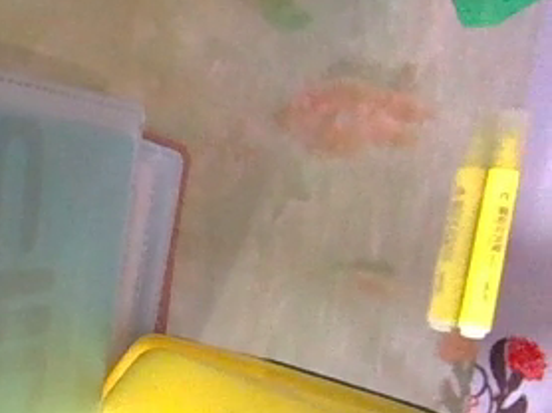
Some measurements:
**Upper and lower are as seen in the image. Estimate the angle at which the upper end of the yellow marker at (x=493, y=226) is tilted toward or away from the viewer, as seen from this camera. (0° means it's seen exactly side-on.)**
away by 14°

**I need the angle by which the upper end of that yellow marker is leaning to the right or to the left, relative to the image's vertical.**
right by 11°

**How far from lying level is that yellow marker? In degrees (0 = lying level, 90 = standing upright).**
0°

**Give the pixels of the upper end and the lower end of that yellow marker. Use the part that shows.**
(x=516, y=111) and (x=471, y=338)

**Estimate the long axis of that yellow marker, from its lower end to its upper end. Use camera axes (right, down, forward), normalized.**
(0.20, -0.96, 0.22)

